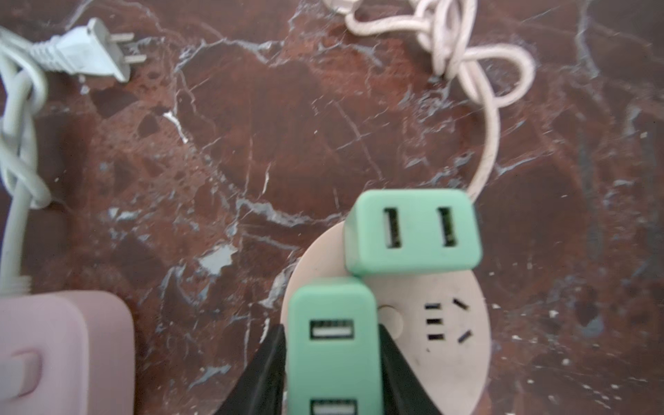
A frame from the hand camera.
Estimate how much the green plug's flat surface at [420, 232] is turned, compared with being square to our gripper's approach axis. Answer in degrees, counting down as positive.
-42
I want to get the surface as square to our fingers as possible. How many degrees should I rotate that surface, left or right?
Turn it 1 degree left.
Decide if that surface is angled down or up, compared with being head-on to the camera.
Up.
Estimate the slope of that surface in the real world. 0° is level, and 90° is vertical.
2 degrees.
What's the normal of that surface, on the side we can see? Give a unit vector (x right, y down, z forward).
(0.03, -0.26, -0.97)
